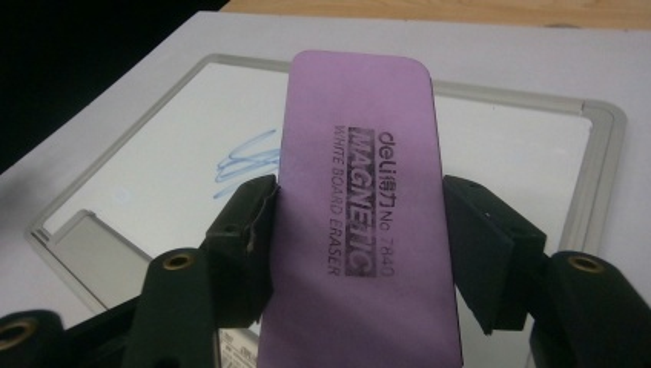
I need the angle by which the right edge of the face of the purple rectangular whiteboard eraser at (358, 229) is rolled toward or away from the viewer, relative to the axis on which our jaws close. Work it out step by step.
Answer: Normal (right, down, forward): x=0.01, y=-0.38, z=-0.93
Line between the fingertips: x=1.00, y=0.01, z=0.01
Result: 0°
